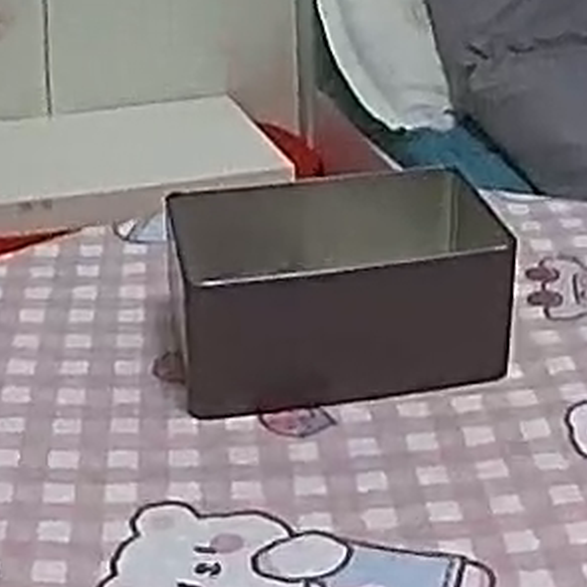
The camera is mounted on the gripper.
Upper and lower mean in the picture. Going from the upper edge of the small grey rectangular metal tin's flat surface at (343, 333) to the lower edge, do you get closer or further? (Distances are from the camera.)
further
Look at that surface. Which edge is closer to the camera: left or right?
left
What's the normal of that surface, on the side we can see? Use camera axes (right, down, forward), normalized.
(0.19, 0.46, -0.87)
